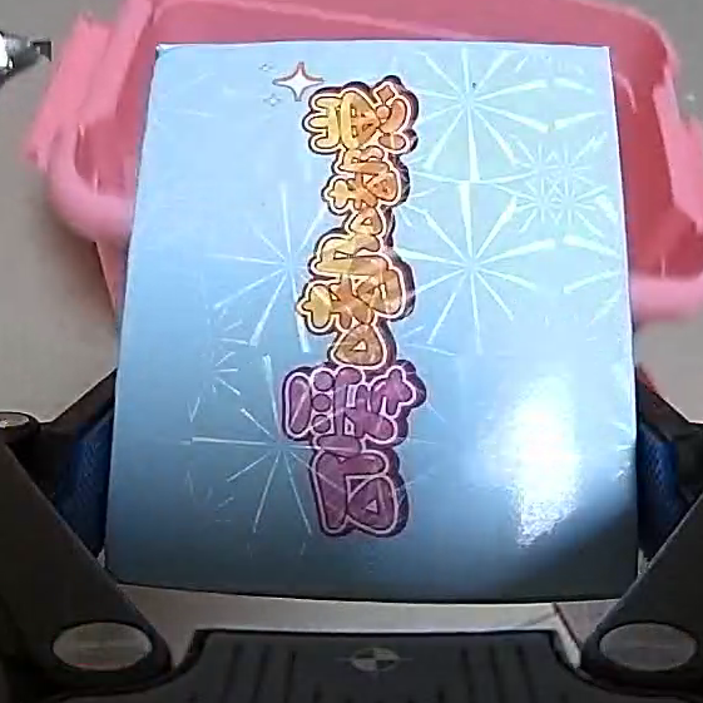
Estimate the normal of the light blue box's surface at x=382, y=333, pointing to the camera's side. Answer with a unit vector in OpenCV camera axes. x=-0.05, y=-0.15, z=-0.99
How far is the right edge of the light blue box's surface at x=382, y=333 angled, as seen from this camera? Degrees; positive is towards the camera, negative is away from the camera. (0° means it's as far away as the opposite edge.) 1
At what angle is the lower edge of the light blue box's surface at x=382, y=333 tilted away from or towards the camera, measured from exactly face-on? 10° towards.
